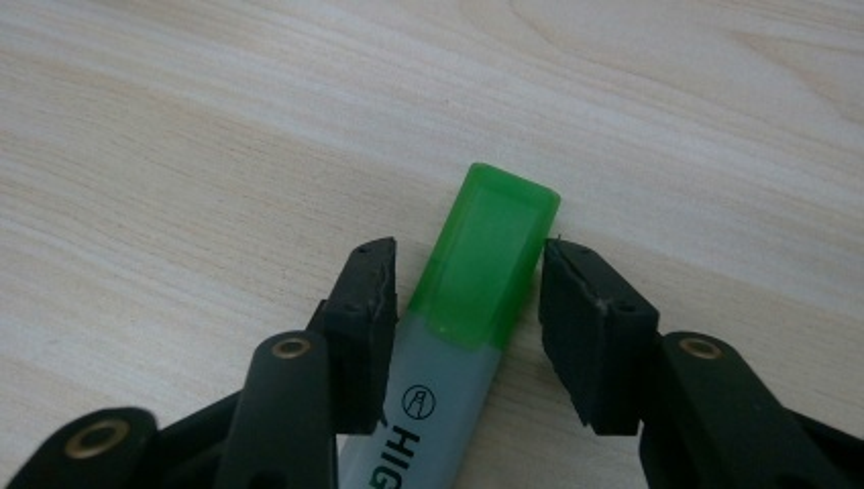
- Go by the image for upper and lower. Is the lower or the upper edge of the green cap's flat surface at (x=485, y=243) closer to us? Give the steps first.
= Normal (right, down, forward): [-0.17, -0.34, -0.93]
Result: The lower edge.
